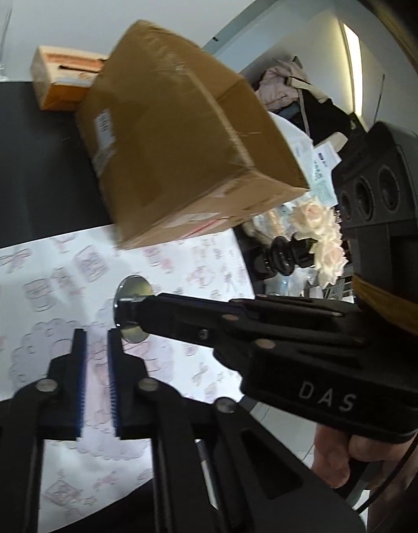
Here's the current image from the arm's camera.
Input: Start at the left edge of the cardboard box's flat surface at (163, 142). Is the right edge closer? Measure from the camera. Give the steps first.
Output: Normal (right, down, forward): (-0.55, 0.19, -0.81)
Result: yes
